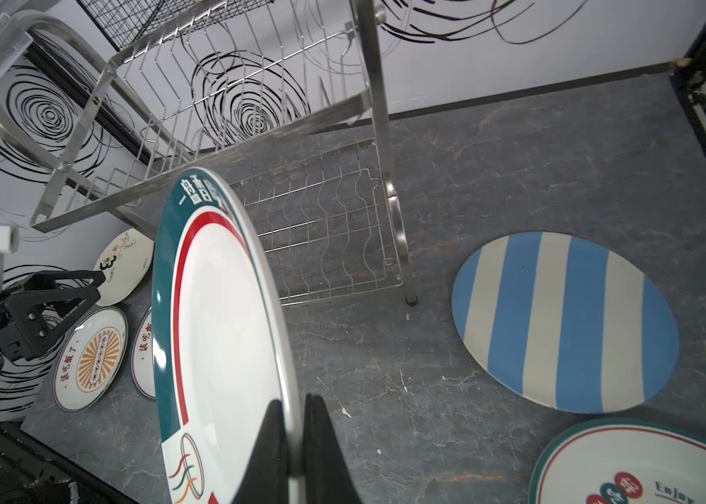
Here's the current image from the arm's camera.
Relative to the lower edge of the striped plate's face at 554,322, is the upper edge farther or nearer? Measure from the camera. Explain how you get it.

Normal (right, down, forward): [-0.21, -0.44, -0.87]
Result: Farther

